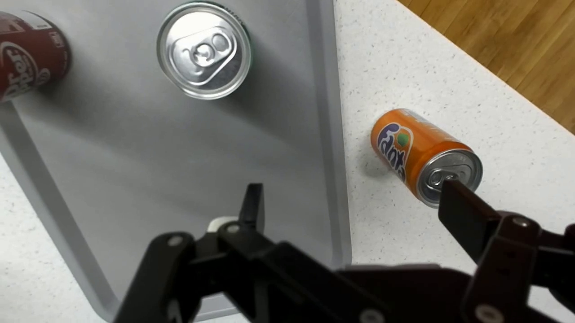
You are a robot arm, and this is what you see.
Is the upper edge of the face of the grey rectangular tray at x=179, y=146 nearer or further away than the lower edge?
Nearer.
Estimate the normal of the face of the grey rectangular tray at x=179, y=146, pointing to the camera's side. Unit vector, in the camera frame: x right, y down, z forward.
(0.12, 0.43, -0.89)
